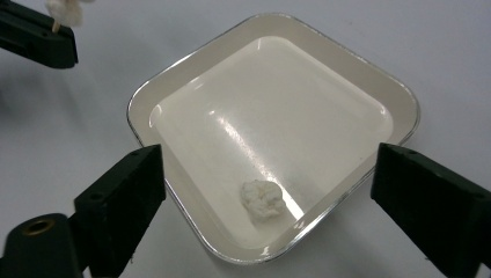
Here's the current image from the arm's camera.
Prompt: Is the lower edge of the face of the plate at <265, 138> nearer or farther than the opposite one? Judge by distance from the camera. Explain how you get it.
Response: Normal (right, down, forward): (-0.14, -0.50, -0.85)
Result: nearer

